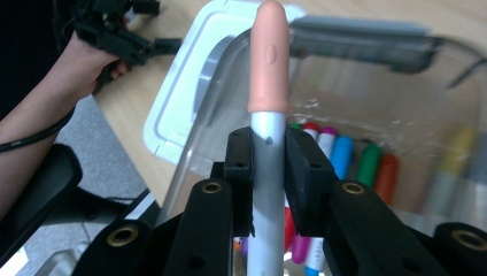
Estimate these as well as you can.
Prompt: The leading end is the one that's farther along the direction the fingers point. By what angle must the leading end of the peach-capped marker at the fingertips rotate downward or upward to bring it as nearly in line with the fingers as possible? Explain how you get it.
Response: Ends: upper (271,1); lower (267,275)
Axis, lower to upper (right, down, forward): [0.02, -1.00, 0.08]
Fingers: [-0.01, -0.31, 0.95]
Result: Turn it 68° downward.

